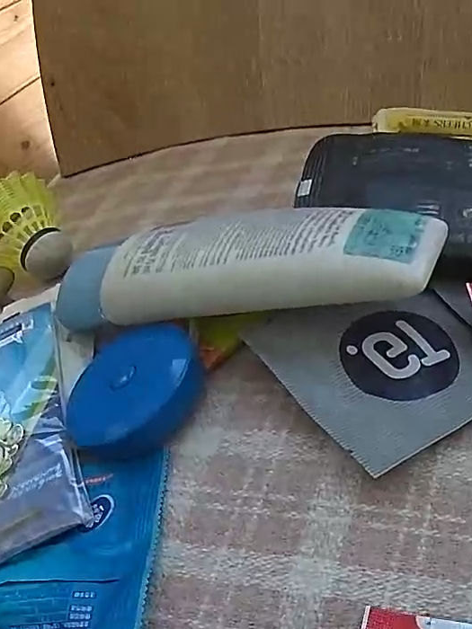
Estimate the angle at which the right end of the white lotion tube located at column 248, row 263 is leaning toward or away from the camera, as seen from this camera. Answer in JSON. {"direction": "toward", "degrees": 32}
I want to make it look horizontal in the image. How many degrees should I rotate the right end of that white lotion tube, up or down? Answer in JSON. {"turn": "down", "degrees": 7}
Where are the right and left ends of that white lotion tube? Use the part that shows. column 446, row 253 and column 55, row 304
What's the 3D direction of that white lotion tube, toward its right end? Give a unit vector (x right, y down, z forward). (0.86, -0.05, -0.50)
